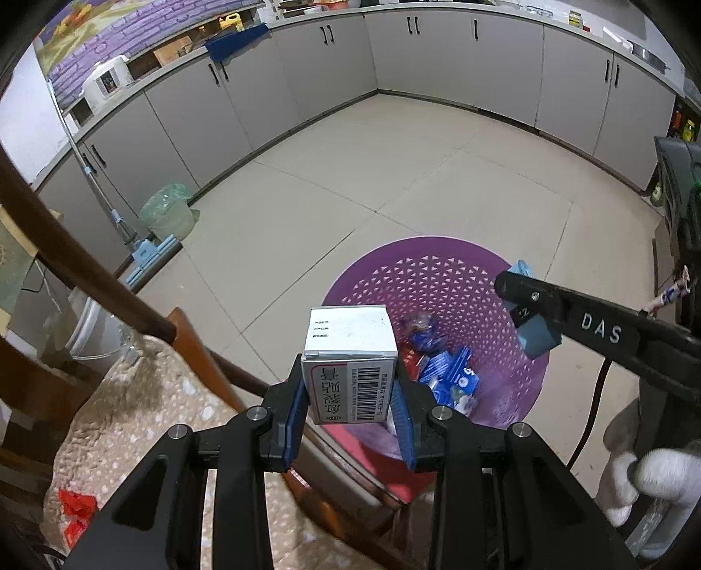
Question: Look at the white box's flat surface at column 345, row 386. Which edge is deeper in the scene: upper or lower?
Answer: The lower edge

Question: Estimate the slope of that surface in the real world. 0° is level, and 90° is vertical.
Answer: 64 deg

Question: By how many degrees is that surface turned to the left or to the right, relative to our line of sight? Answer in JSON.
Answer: {"direction": "right", "degrees": 1}

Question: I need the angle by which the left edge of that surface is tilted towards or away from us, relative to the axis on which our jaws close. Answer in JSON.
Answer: {"direction": "towards", "degrees": 1}

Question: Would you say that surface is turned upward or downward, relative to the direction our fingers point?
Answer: Down

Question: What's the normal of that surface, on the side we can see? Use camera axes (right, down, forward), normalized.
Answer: (0.02, 0.48, -0.87)

